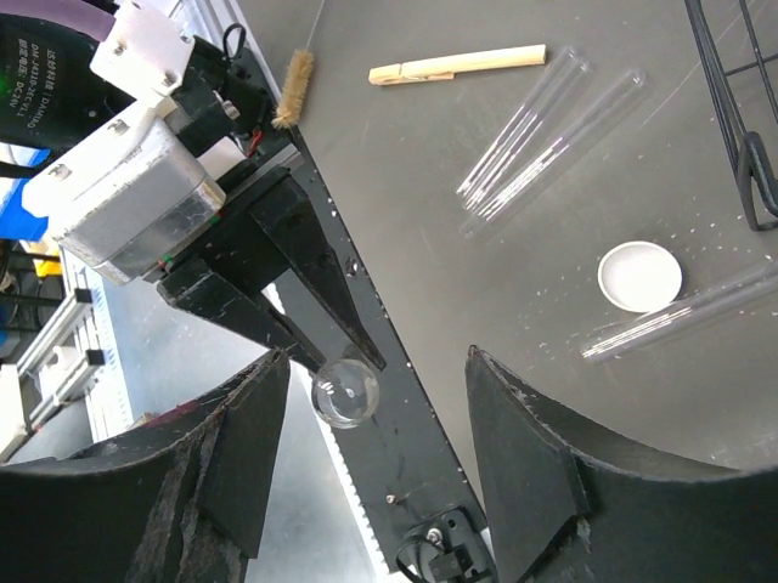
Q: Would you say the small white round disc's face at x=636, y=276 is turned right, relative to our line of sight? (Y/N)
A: N
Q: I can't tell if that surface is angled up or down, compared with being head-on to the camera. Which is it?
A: Down.
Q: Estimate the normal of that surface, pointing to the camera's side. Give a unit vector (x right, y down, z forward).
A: [-0.74, 0.26, -0.62]
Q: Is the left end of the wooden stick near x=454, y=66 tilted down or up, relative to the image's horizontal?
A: Down.
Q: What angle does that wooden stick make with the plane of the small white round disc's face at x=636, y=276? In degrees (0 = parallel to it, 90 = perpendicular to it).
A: 14 deg.
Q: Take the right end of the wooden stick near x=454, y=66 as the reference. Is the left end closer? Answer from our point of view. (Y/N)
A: N
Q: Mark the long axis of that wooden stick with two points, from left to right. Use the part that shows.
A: x=368, y=78 and x=545, y=52
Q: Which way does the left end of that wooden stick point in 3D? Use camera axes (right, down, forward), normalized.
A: [-0.83, -0.12, 0.55]
